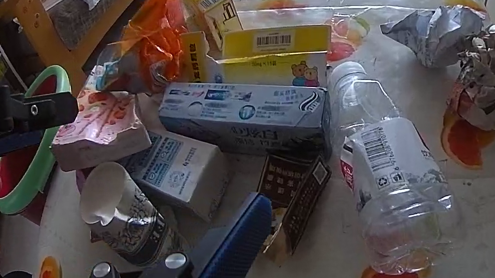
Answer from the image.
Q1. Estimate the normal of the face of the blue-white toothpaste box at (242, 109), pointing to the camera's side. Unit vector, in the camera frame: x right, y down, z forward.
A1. x=-0.32, y=-0.51, z=-0.80

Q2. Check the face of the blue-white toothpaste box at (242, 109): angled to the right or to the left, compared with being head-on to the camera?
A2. To the left

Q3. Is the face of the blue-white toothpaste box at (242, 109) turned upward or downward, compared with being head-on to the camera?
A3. Upward

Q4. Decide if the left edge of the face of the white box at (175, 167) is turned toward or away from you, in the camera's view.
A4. Away from me

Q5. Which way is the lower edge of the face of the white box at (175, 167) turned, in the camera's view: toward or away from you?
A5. Toward me

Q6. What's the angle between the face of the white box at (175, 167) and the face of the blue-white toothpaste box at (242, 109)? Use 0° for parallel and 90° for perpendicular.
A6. 6 degrees

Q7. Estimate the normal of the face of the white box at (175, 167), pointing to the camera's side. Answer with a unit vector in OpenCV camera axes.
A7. x=-0.33, y=-0.59, z=-0.74

